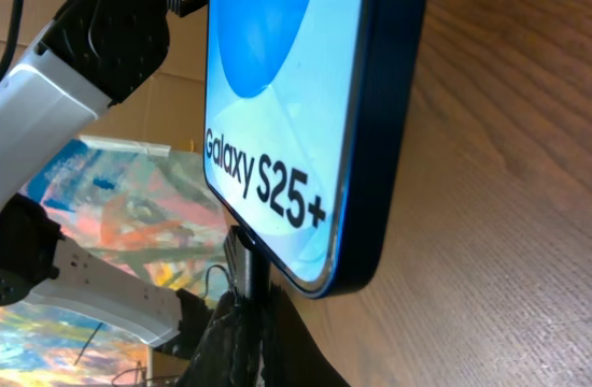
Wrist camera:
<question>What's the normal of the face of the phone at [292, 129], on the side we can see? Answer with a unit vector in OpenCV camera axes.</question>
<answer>(-0.88, 0.02, -0.48)</answer>
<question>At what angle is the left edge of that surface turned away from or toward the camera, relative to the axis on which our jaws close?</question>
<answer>70 degrees away from the camera.</answer>
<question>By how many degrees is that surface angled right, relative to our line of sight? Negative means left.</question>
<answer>-62</answer>
